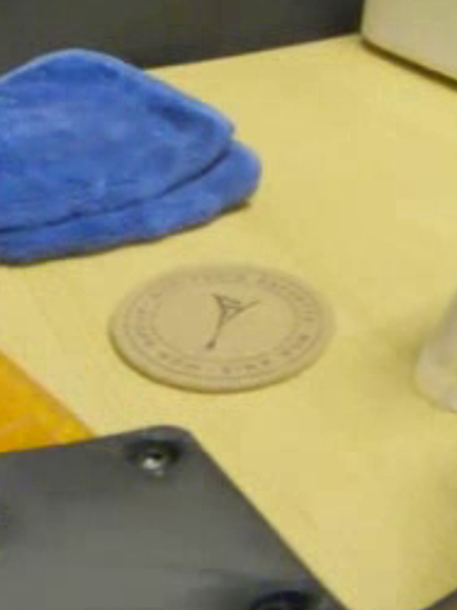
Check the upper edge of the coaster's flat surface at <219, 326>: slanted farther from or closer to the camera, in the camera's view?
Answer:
farther from the camera
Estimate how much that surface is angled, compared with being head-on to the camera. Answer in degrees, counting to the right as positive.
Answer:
10
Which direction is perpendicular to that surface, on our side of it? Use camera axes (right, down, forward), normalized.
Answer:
[0.11, -0.78, -0.62]
